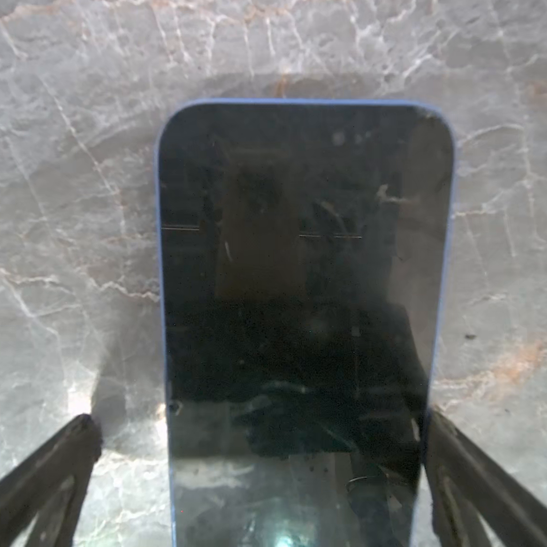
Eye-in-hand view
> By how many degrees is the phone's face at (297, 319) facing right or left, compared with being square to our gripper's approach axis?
1° left
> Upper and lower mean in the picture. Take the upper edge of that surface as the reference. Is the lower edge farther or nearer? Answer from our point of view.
Farther
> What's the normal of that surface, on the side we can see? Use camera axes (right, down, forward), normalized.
x=0.05, y=0.25, z=-0.97
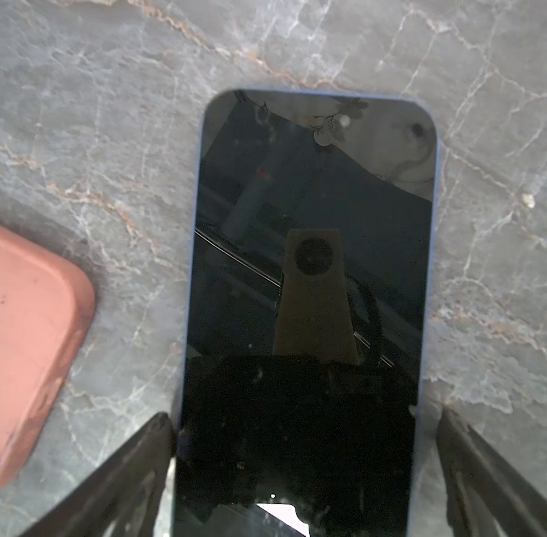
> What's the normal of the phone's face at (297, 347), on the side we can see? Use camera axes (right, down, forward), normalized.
x=-0.08, y=0.03, z=-1.00
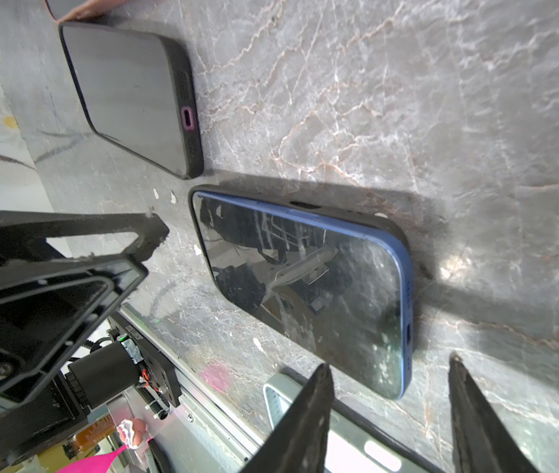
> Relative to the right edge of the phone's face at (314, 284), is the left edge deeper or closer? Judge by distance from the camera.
Deeper
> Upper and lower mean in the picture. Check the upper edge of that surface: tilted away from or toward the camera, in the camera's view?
Toward the camera
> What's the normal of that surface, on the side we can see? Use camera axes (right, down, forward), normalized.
x=-0.78, y=0.34, z=-0.52
